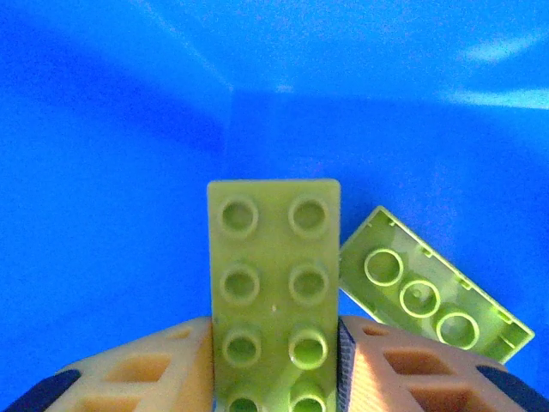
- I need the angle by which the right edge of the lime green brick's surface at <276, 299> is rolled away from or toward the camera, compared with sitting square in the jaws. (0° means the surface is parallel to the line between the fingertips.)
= 0 degrees.
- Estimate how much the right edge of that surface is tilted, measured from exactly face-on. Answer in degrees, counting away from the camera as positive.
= 1
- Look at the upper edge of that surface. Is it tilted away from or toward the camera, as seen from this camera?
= Toward.
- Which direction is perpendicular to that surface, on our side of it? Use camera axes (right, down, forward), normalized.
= [0.01, 0.16, -0.99]
